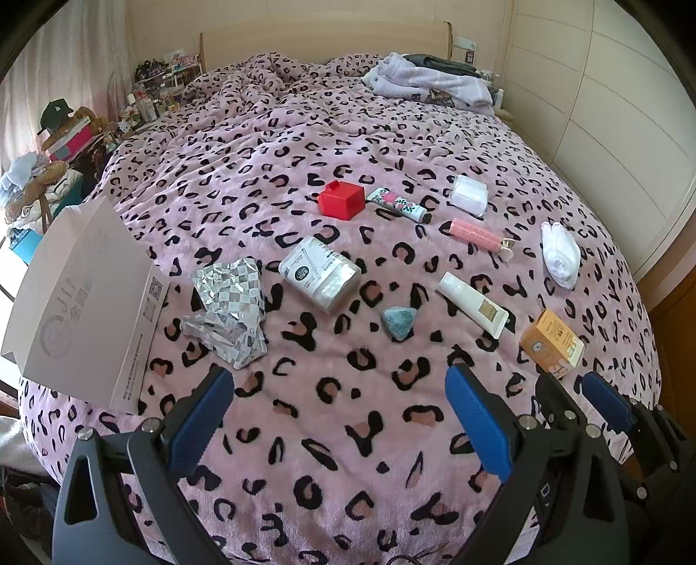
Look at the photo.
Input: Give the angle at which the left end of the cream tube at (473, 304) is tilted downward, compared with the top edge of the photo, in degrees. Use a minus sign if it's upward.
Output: -39
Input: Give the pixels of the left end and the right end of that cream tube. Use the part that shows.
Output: (441, 279) and (505, 329)
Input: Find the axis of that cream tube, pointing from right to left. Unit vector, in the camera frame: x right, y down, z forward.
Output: [-0.77, -0.59, 0.24]
